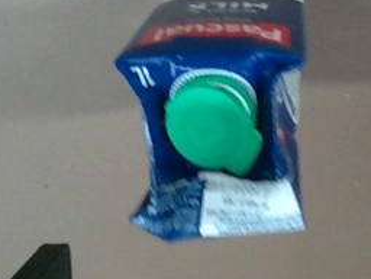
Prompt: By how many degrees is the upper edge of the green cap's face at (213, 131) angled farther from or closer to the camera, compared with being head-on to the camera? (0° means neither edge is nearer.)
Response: Closer by 22°.

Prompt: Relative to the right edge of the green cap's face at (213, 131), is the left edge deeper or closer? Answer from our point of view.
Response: Deeper.

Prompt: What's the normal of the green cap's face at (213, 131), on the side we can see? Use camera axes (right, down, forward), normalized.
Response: (-0.23, 0.39, -0.89)

